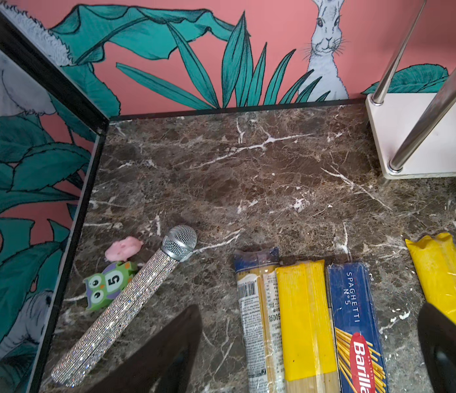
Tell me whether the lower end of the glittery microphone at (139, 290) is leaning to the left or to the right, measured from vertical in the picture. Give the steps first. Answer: Ends: lower (61, 384); upper (191, 227)
Result: Left.
